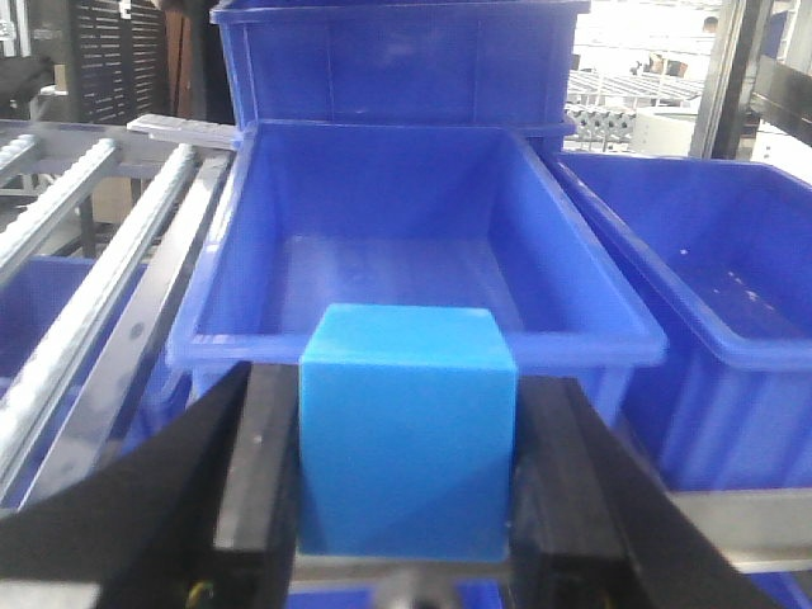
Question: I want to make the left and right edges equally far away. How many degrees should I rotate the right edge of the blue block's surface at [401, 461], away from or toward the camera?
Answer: 0°

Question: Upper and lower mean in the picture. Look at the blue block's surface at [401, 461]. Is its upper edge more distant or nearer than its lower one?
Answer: nearer

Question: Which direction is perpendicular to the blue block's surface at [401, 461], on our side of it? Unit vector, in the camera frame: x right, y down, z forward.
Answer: x=0.01, y=0.39, z=-0.92

